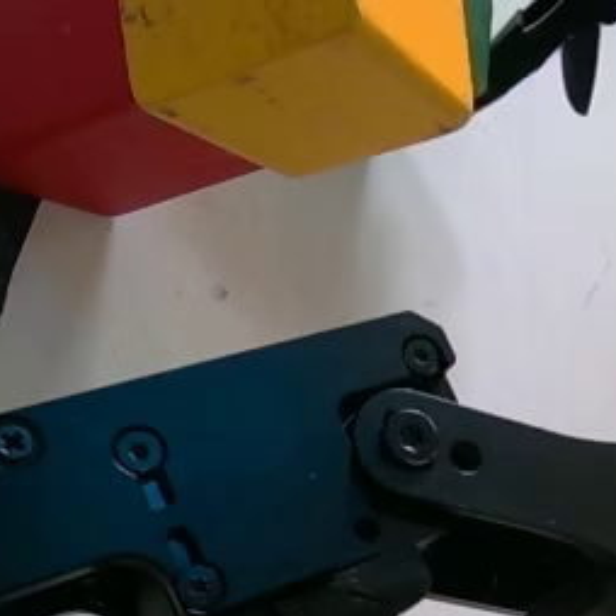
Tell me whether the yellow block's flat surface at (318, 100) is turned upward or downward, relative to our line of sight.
down
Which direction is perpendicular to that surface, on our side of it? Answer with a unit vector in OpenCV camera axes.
[0.08, 0.96, -0.27]
